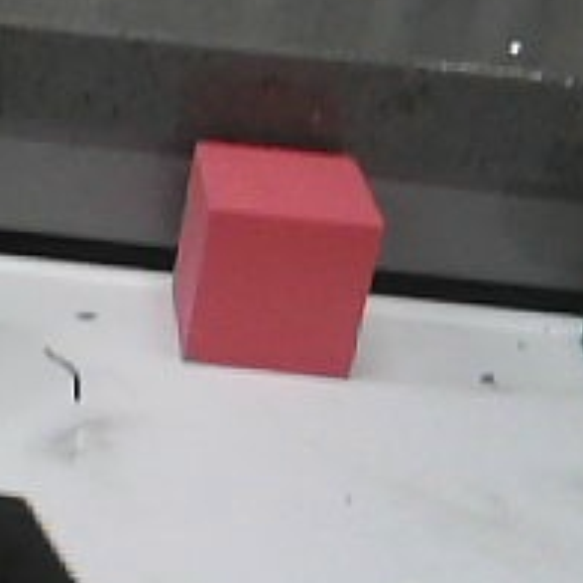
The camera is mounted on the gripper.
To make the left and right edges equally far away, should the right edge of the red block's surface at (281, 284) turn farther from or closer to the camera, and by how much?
turn it 7° closer to the camera
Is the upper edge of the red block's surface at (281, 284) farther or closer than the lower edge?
closer
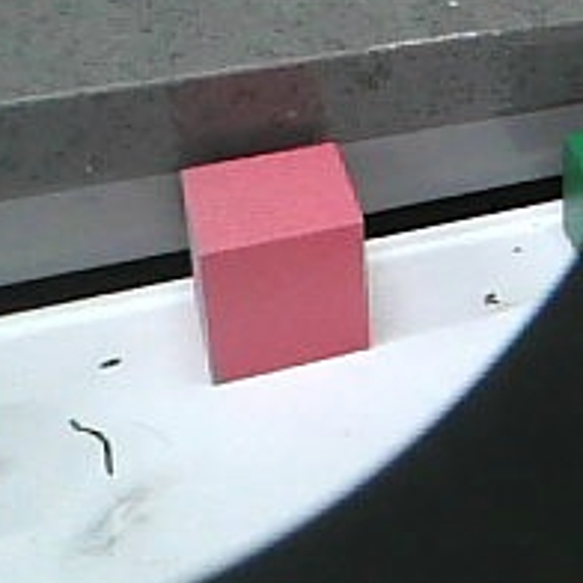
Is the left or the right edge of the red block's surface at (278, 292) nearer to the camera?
the left edge
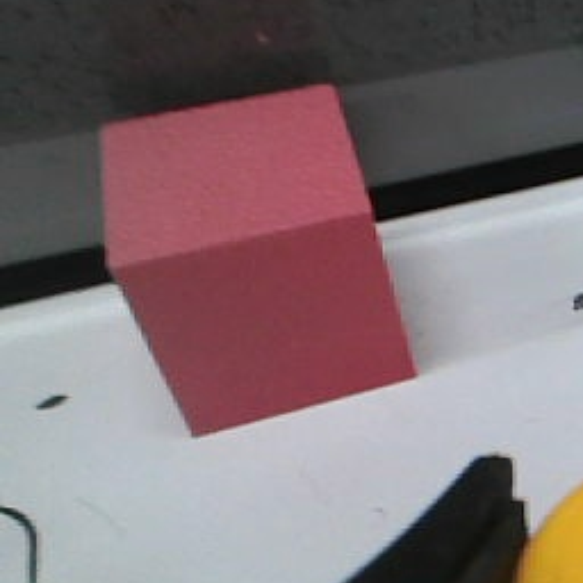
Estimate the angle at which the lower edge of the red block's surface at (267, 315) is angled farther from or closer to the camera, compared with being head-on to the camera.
41° farther from the camera
